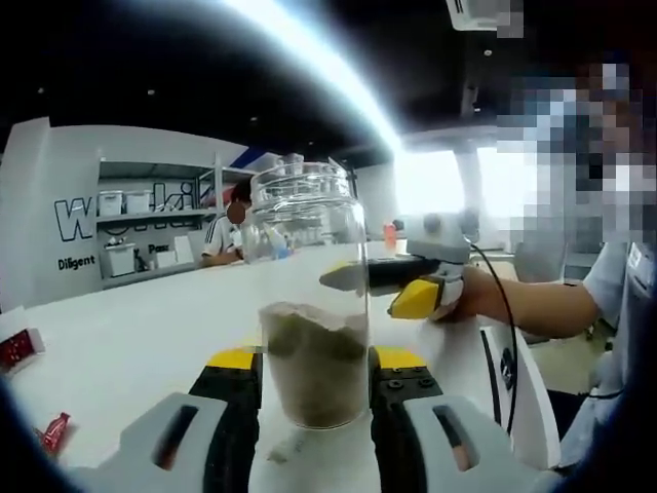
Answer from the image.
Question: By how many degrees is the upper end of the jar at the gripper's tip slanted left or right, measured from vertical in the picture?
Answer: 7° left

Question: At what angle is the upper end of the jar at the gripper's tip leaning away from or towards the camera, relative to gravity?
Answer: 2° away from the camera

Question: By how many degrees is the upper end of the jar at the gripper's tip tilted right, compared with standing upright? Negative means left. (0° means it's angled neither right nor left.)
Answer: 0

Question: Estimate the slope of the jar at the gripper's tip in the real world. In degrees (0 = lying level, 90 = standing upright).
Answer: 88°

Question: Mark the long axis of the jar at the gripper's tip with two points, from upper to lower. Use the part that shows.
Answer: (298, 163) and (330, 427)

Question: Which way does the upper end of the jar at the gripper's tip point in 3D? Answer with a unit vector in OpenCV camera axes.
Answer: [-0.10, -0.99, -0.04]

